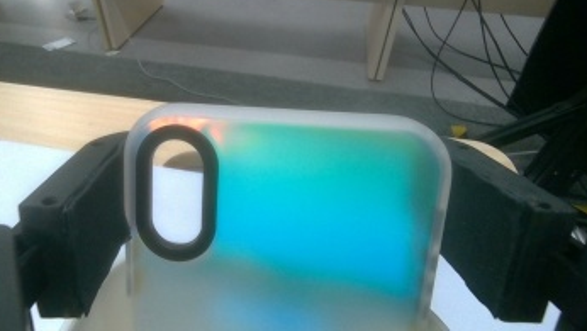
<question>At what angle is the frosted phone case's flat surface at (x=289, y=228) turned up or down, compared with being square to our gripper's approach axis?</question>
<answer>Up by 1°.</answer>
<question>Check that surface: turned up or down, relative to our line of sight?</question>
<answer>Down.</answer>
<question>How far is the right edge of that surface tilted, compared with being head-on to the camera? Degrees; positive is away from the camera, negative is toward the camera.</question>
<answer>5</answer>
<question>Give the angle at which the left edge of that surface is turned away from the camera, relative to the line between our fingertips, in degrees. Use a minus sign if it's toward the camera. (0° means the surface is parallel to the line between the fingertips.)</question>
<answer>3</answer>
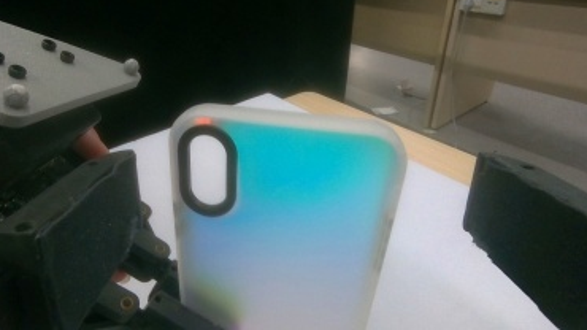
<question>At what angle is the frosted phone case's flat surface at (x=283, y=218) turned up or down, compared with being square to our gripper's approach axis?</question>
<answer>Down by 6°.</answer>
